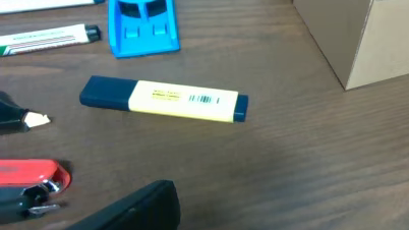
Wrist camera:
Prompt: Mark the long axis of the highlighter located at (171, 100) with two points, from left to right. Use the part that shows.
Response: (81, 89) and (247, 110)

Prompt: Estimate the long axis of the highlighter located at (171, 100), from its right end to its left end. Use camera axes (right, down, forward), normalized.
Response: [-0.97, -0.14, 0.21]

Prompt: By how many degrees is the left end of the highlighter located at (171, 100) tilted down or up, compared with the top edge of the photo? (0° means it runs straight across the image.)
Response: 7° up.

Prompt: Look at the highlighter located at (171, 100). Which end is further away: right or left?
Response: Left.

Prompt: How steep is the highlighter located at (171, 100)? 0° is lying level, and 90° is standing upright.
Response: 2°.

